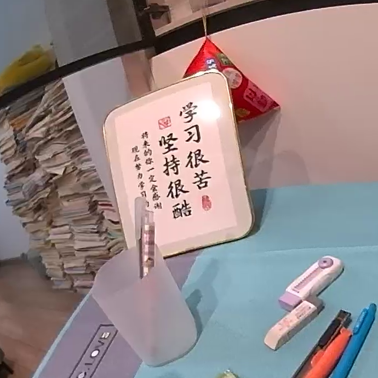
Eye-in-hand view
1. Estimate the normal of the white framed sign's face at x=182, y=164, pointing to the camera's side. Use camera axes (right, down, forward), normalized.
x=-0.34, y=-0.02, z=-0.94
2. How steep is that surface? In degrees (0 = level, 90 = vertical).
64 degrees
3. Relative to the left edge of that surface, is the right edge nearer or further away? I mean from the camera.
Nearer
